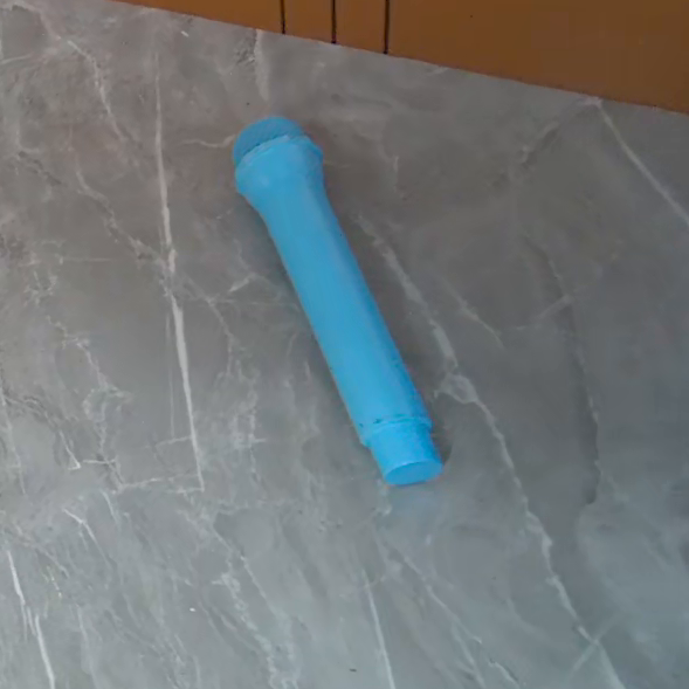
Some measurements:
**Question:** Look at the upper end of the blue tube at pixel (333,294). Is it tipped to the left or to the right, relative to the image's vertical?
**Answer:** left

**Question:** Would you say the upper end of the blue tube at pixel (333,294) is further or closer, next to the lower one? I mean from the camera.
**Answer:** further

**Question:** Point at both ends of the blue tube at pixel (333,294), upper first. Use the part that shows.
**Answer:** (256,122) and (417,482)

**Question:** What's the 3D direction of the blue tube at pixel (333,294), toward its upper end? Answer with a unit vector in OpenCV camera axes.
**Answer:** (-0.31, -0.82, 0.47)

